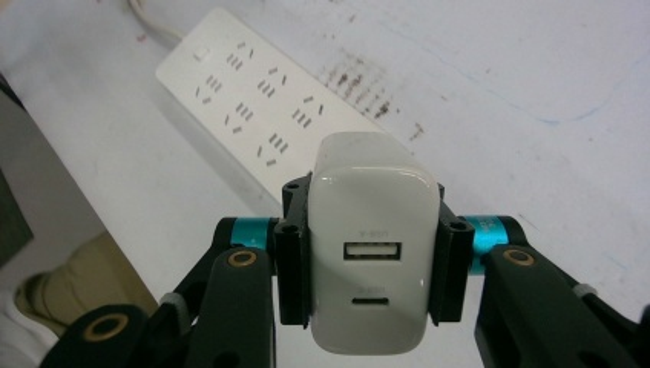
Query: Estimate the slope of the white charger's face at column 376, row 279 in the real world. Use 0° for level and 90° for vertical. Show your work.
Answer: Normal (right, down, forward): [-0.03, 0.26, -0.97]
Up: [-0.24, -0.25, -0.94]
Result: 32°
